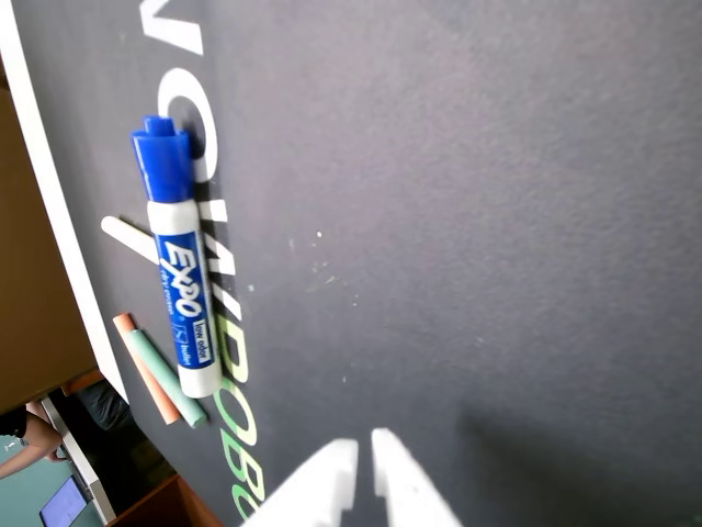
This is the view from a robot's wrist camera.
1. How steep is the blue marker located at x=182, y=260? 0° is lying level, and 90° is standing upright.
1°
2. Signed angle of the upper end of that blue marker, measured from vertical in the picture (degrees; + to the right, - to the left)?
-10
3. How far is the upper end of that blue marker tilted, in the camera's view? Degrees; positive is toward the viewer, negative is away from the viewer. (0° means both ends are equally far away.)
26
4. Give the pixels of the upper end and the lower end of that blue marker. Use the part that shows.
x=157, y=116 and x=205, y=396
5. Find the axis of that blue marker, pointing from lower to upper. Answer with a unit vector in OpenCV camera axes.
x=0.03, y=-0.91, z=-0.41
